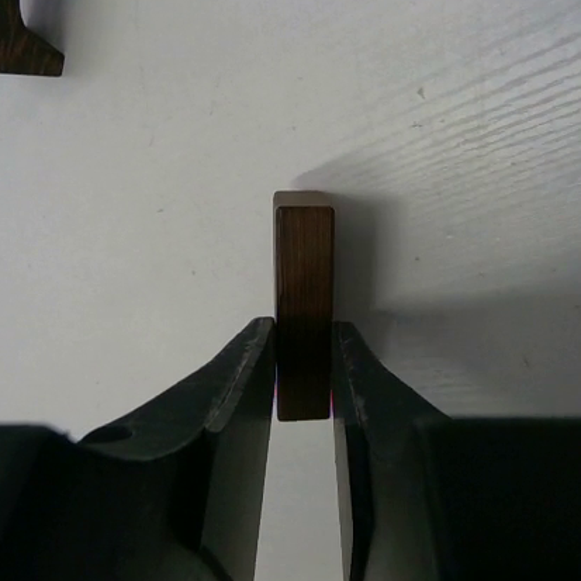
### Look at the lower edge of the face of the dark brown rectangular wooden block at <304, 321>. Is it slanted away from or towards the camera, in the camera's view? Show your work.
Normal (right, down, forward): [0.02, 0.29, -0.96]
Result: away from the camera

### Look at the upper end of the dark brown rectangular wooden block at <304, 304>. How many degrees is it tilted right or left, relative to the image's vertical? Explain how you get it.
Ends: upper <305, 192>; lower <304, 419>
Result: 0 deg

